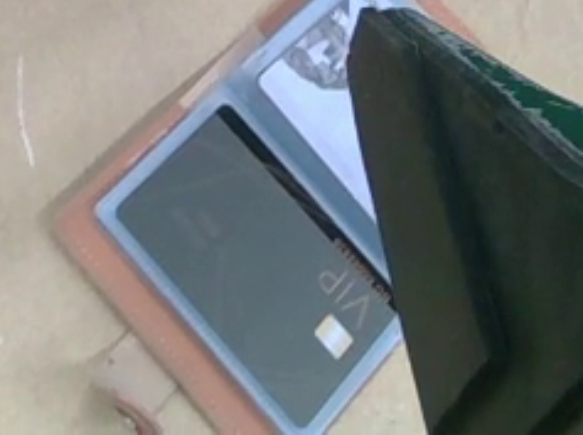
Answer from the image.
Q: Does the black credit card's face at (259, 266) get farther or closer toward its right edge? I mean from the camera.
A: farther
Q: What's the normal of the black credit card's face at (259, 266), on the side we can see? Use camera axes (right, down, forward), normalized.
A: x=0.37, y=-0.10, z=-0.92
